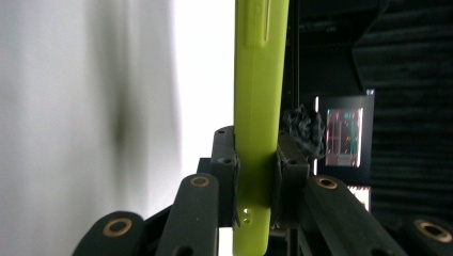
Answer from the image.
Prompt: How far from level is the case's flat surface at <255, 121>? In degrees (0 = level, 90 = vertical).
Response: 75°.

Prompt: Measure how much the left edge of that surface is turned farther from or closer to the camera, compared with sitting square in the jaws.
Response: 2° farther from the camera.

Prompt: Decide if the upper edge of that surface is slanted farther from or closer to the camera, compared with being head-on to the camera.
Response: Closer to the camera.

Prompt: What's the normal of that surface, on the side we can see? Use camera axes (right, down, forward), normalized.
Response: (-0.04, 0.28, -0.96)

